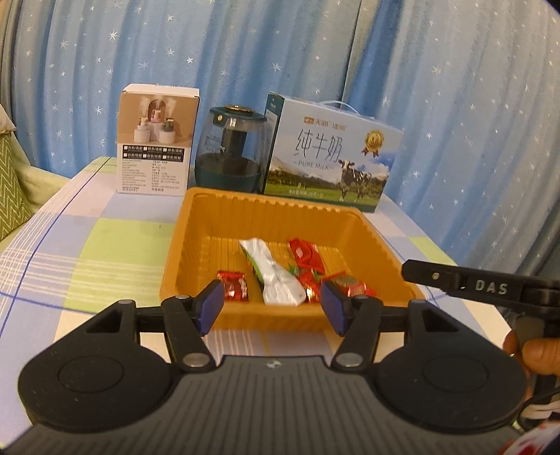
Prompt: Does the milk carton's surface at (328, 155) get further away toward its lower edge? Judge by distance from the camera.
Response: yes

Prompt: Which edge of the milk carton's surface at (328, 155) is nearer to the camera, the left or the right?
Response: left

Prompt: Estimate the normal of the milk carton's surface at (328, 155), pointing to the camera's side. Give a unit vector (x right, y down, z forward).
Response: [0.25, 0.54, -0.81]

